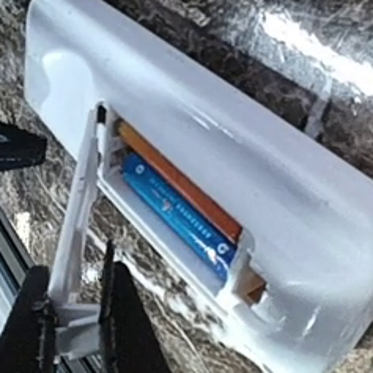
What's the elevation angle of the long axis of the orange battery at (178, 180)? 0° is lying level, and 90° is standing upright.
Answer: 1°.
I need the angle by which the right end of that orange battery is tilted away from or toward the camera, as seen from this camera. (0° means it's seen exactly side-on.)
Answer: 36° toward the camera.
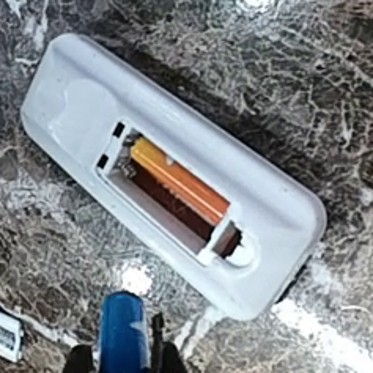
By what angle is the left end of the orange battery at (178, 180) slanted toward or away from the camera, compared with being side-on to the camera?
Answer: 25° away from the camera.
